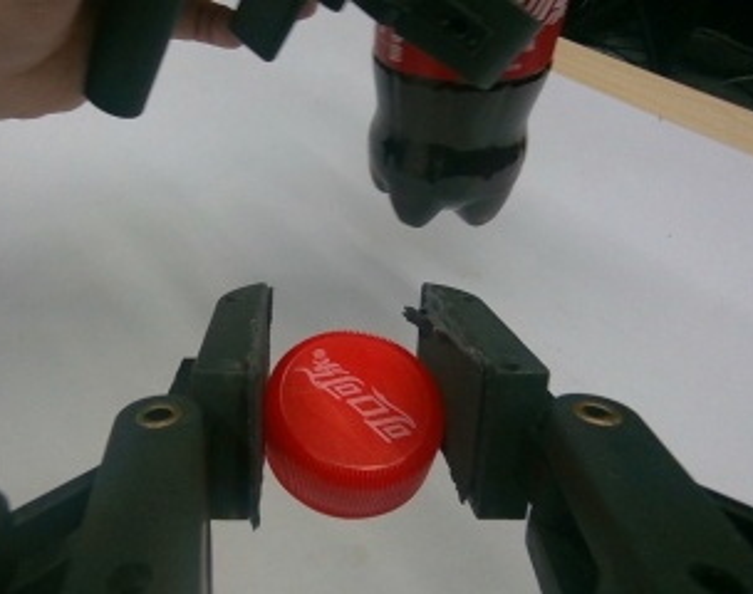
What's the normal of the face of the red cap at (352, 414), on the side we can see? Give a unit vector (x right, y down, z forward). x=0.19, y=-0.66, z=-0.73
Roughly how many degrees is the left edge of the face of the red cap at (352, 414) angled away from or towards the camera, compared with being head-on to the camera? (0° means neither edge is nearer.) 11° towards.
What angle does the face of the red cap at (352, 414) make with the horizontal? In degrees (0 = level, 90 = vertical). 7°.
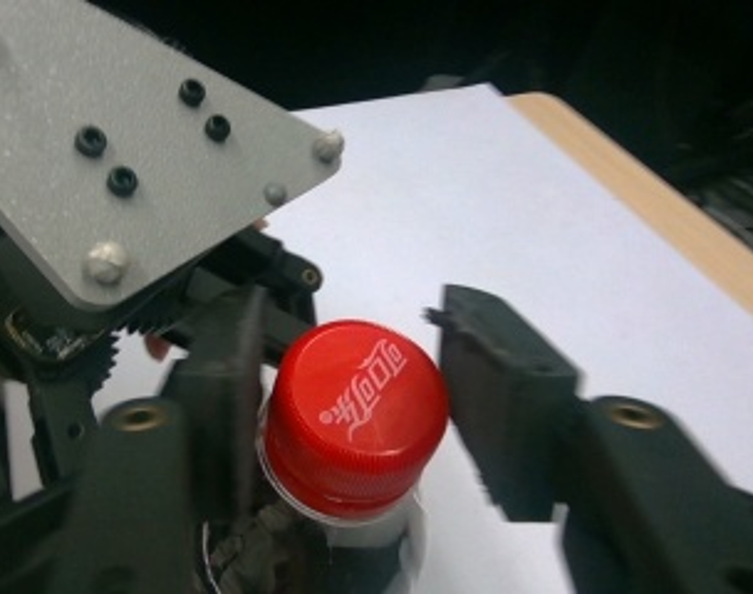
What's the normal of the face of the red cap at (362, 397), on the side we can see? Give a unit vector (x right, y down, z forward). x=0.31, y=-0.69, z=-0.66
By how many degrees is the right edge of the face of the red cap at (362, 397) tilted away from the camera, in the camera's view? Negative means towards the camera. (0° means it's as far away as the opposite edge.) 21
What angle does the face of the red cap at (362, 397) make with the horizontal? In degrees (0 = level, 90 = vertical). 9°.
